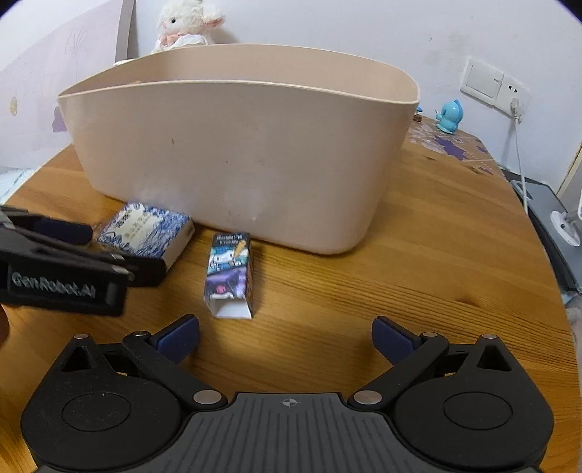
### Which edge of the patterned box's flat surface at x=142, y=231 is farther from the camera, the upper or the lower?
upper

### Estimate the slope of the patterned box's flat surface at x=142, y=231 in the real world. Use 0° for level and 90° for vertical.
1 degree

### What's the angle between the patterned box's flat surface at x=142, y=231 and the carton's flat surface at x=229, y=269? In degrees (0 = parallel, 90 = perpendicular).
2 degrees

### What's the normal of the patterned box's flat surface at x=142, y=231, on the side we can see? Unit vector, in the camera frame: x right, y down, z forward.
[0.09, -0.69, -0.72]

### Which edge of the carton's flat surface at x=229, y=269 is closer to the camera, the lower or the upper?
lower

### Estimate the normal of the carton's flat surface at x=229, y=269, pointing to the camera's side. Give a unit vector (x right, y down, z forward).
[0.06, -0.70, -0.72]

